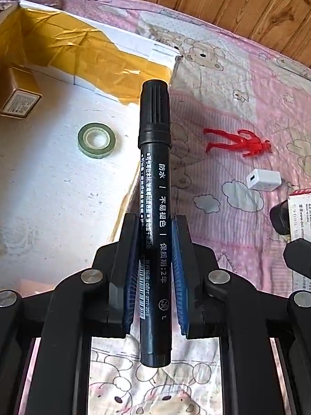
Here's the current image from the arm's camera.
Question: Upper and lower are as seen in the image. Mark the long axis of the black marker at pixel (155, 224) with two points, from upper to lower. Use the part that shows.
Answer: (155, 79) and (154, 367)

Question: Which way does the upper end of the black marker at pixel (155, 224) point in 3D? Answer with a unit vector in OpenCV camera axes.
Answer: [0.00, -0.99, 0.11]

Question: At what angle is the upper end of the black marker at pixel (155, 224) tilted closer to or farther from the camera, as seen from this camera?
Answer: farther by 4 degrees

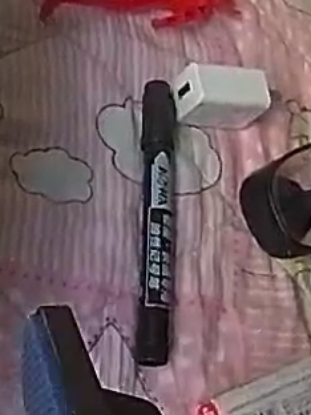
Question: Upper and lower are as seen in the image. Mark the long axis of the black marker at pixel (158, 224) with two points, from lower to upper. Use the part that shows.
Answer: (153, 368) and (157, 80)

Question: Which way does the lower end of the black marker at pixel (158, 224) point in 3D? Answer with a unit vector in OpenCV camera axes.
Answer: [-0.01, 0.92, -0.40]

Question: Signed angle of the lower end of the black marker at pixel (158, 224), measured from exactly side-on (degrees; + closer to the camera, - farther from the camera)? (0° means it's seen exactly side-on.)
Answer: 23

